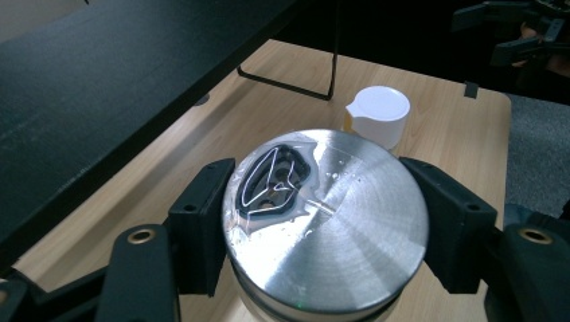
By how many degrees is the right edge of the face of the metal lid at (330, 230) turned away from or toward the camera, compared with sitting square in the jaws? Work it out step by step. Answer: Normal (right, down, forward): [-0.02, -0.62, -0.78]
Line between the fingertips: [1.00, 0.00, 0.00]
Result: toward by 1 degree
